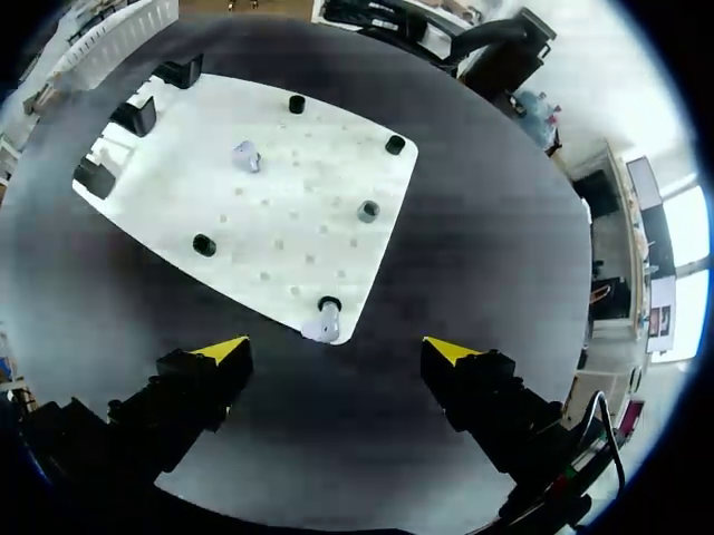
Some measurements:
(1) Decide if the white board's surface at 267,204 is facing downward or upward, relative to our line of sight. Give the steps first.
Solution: Normal (right, down, forward): [0.25, -0.13, -0.96]
Result: upward
